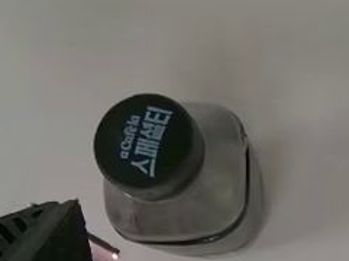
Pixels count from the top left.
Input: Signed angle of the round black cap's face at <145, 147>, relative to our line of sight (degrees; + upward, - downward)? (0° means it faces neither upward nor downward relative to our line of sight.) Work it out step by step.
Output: Normal (right, down, forward): (-0.23, -0.32, -0.92)
Result: 18
